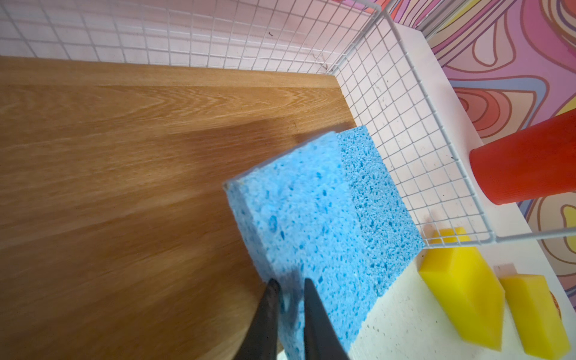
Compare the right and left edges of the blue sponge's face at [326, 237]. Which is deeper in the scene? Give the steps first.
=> Normal (right, down, forward): [0.65, -0.28, -0.71]
Result: the right edge
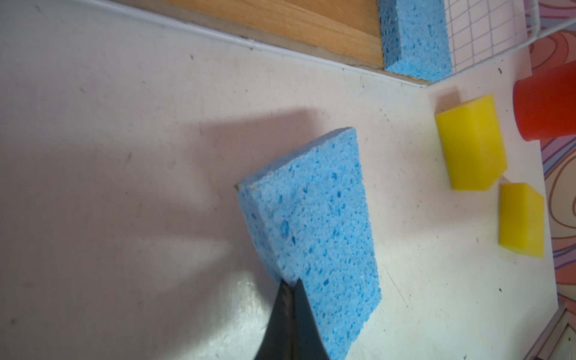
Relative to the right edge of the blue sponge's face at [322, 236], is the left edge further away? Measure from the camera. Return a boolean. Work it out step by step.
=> Normal (right, down, forward): [0.63, 0.06, -0.77]
Result: false
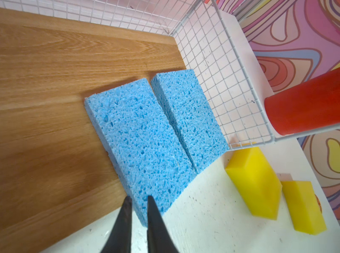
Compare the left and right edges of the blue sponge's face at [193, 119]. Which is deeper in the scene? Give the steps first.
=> Normal (right, down, forward): [0.65, -0.29, -0.70]
Result: the right edge
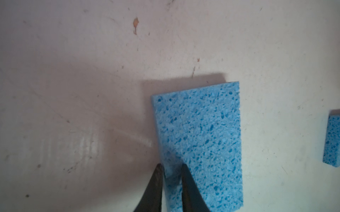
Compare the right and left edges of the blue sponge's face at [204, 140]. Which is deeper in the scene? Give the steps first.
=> Normal (right, down, forward): [0.29, 0.13, -0.95]
Result: the right edge
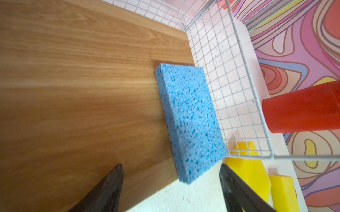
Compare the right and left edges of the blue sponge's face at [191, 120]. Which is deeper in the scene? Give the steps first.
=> Normal (right, down, forward): [0.57, -0.23, -0.79]
Result: the right edge
